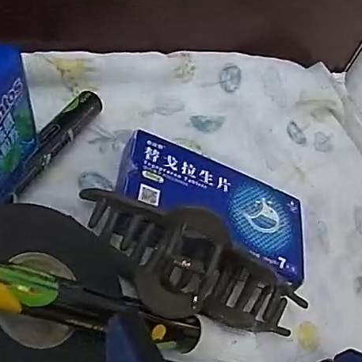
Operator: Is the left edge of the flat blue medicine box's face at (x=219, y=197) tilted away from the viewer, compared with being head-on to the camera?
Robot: no
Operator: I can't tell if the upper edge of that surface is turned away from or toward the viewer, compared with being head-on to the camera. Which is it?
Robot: away
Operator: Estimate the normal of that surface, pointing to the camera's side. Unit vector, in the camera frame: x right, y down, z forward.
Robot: (0.46, -0.57, -0.68)
